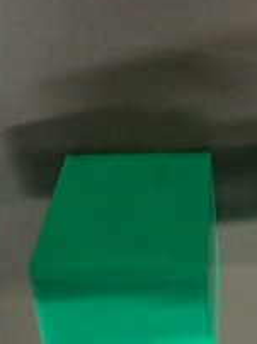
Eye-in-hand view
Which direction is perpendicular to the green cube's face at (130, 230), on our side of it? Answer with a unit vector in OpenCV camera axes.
x=-0.10, y=-0.78, z=-0.62
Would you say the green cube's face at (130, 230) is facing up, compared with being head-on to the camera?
yes
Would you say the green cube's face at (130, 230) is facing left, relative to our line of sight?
yes
